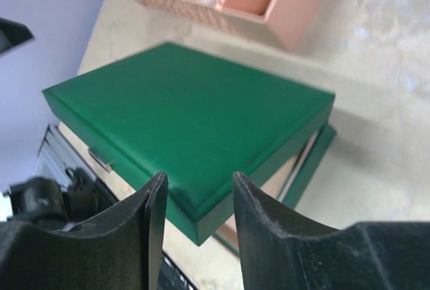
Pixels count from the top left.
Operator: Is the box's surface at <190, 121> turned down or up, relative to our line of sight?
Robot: Up
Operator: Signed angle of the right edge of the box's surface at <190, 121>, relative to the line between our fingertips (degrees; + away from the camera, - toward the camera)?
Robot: -4
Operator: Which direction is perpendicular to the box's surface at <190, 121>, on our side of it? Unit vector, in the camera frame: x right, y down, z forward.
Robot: [-0.04, -0.75, -0.67]
